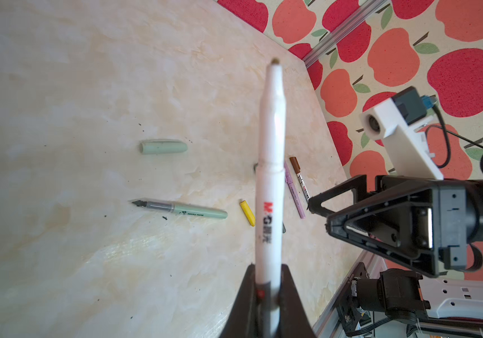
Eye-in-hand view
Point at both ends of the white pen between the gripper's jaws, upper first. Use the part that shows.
274,58 and 265,337
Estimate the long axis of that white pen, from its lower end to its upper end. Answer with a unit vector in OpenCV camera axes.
x=-0.01, y=-0.97, z=-0.25
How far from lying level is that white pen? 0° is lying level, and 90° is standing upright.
30 degrees
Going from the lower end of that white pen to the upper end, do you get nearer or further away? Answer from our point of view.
nearer
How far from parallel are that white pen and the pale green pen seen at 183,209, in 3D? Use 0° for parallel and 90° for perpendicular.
68 degrees
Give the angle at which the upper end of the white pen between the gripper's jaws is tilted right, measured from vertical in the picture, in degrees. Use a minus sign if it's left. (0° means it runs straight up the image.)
2
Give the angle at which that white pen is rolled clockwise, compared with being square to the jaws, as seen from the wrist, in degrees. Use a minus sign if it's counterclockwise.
2
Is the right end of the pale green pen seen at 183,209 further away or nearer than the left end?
further away
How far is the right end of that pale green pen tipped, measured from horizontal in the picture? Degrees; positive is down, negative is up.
7
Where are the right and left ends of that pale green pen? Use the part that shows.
227,215 and 131,202
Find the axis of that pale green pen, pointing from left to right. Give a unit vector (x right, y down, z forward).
x=0.81, y=0.25, z=0.54
